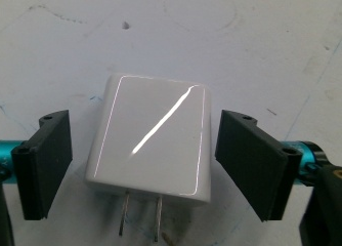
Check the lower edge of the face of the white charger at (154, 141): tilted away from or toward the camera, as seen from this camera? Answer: toward
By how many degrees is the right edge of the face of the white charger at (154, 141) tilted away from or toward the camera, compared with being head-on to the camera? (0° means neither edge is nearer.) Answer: away by 6 degrees
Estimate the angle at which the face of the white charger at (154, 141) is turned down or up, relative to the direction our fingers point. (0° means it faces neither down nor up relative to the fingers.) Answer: up by 43 degrees
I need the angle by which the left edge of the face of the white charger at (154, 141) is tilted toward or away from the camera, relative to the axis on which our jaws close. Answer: away by 1 degree
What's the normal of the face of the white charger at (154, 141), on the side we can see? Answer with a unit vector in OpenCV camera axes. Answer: (0.16, -0.42, -0.89)
